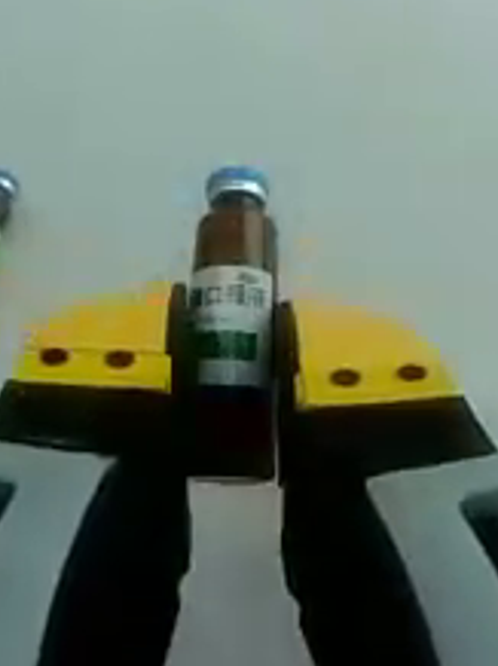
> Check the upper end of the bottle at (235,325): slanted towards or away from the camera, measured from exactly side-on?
away
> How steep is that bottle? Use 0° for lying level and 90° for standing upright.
3°
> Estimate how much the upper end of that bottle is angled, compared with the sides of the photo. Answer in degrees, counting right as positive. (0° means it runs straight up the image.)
1
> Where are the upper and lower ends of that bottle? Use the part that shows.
(238,169) and (232,478)
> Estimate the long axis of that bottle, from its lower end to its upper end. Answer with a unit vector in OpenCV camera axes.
(0.01, -0.92, 0.39)
